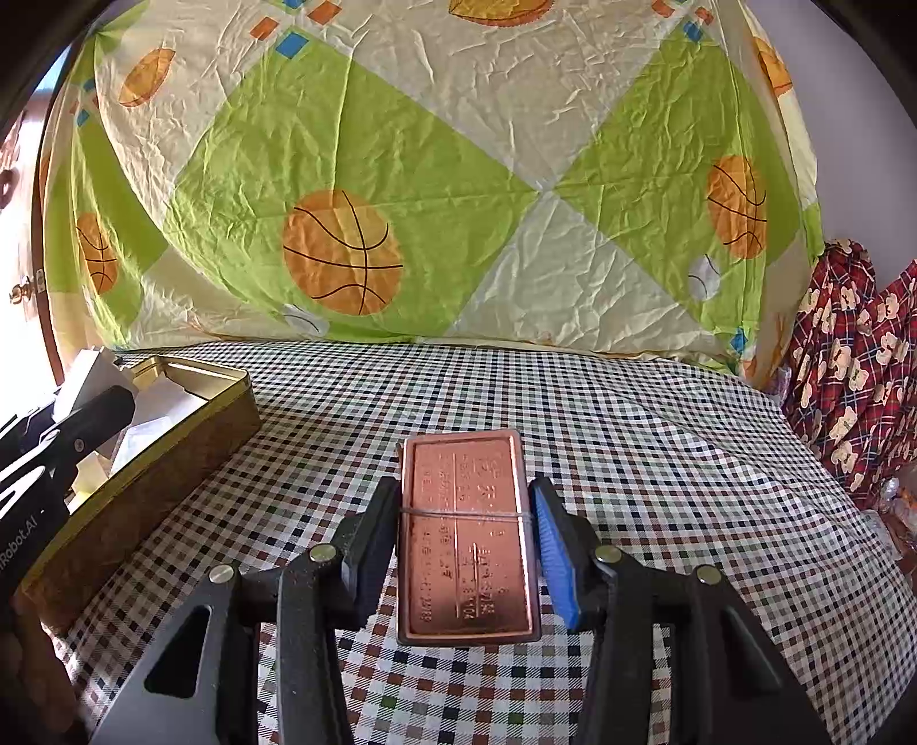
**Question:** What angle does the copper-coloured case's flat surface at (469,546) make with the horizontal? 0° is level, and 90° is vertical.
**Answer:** 22 deg

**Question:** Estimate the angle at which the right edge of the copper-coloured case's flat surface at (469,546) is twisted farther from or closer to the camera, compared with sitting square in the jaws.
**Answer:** 4 deg closer to the camera

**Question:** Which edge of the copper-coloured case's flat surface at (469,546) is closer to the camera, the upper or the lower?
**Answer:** the lower edge

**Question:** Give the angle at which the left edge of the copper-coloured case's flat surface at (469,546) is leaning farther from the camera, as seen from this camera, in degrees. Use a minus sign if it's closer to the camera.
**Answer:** 3

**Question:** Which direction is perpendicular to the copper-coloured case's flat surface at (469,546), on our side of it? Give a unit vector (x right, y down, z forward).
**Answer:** (-0.07, -0.69, -0.72)

